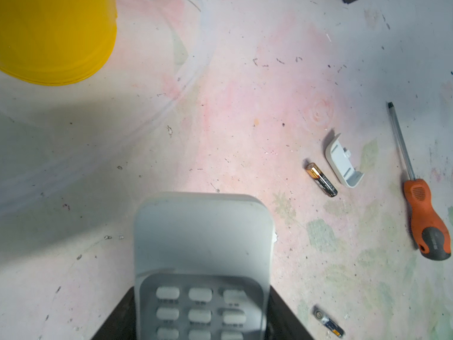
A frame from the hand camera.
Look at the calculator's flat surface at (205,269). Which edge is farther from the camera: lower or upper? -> the lower edge
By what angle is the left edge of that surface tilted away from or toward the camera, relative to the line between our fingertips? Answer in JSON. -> {"direction": "away", "degrees": 2}
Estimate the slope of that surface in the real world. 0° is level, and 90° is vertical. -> 23 degrees
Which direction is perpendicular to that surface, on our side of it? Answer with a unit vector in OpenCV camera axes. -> (0.12, 0.11, -0.99)
